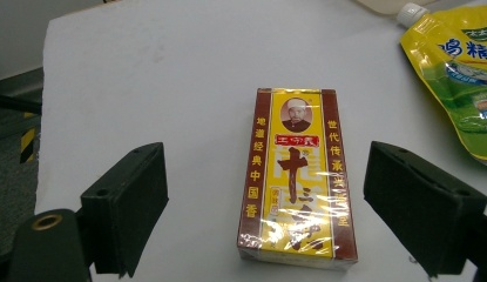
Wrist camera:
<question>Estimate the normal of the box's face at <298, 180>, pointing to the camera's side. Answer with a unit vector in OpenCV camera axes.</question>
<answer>[-0.07, -0.60, -0.79]</answer>
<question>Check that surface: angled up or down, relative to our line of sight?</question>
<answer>up</answer>
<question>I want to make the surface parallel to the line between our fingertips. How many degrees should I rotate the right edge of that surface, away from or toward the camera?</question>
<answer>turn it 5° away from the camera</answer>
